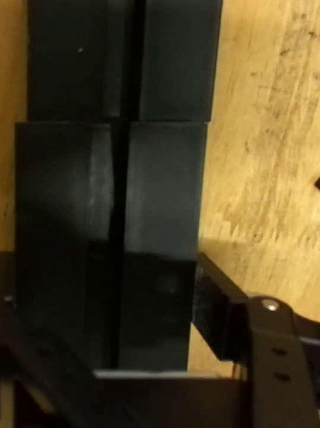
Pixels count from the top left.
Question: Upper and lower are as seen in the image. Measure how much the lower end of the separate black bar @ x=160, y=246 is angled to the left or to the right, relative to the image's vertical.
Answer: To the left by 3°.

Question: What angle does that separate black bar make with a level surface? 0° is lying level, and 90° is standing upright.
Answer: 1°.

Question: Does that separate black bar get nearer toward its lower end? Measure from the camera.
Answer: No.

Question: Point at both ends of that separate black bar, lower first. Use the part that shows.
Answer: x=153, y=373 and x=167, y=122

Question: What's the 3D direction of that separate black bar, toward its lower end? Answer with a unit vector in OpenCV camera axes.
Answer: x=-0.05, y=0.98, z=0.19

